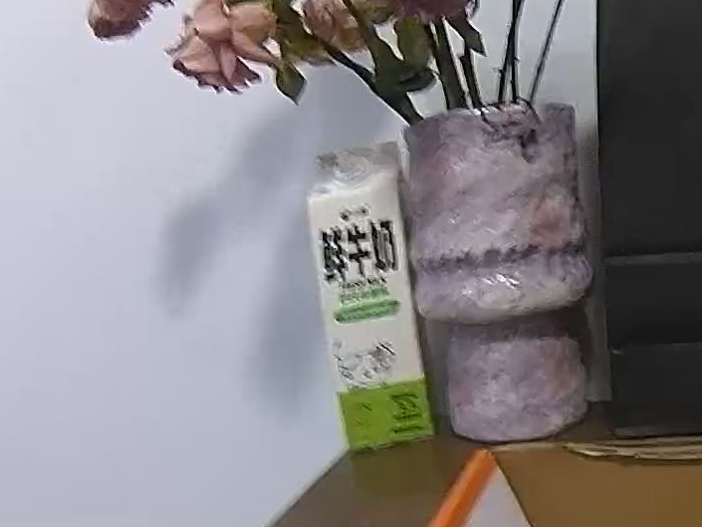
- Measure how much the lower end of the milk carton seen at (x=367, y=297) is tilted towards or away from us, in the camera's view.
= Away from us by 5°.
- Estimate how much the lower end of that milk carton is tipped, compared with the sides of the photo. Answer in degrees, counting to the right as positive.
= 9
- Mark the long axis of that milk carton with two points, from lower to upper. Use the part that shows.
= (x=395, y=445) and (x=349, y=148)
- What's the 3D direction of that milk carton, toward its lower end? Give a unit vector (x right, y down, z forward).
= [0.18, 0.98, 0.03]
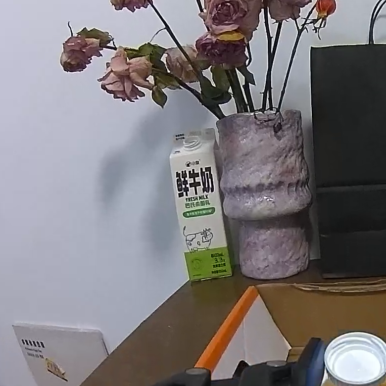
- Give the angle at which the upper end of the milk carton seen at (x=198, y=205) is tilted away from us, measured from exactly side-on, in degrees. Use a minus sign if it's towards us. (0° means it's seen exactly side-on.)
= -5
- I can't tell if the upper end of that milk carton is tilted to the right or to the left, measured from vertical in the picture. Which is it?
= To the left.
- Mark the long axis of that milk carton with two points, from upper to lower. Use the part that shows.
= (x=189, y=131) and (x=211, y=278)
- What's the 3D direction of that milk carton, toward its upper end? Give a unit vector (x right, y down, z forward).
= [-0.16, -0.99, -0.05]
